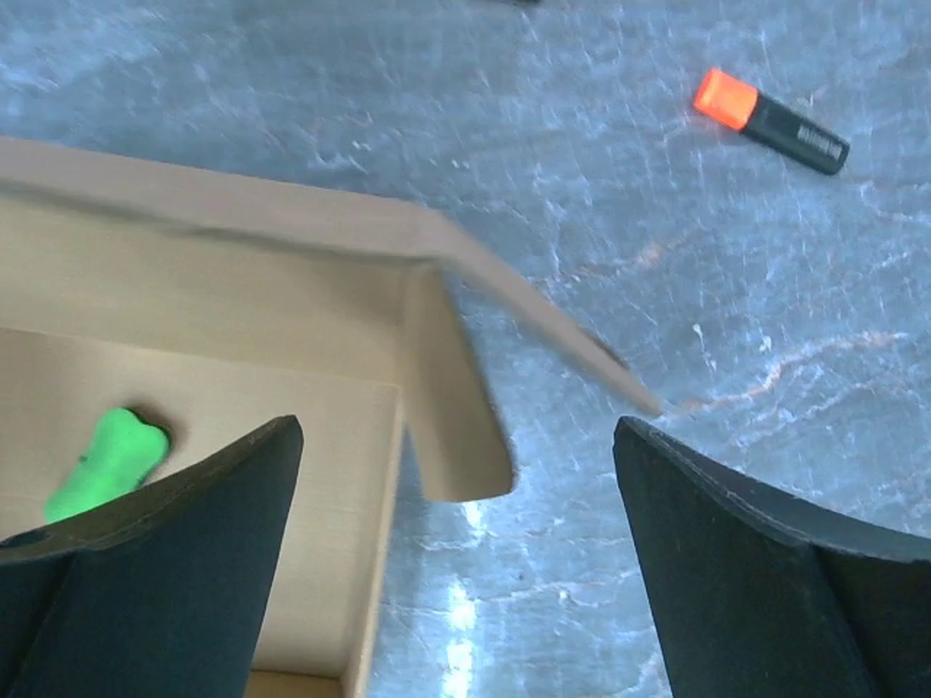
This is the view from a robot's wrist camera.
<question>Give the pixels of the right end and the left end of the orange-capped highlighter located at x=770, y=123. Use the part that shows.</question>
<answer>x=844, y=163 and x=700, y=85</answer>
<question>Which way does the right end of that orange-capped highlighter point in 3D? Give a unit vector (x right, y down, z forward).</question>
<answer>[0.91, 0.40, 0.12]</answer>
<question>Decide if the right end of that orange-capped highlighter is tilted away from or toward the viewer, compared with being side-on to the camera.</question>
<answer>away</answer>
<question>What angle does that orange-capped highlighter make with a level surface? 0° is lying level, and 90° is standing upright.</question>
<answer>2 degrees</answer>
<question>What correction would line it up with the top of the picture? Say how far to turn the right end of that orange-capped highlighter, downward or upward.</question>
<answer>turn it up by 28 degrees</answer>
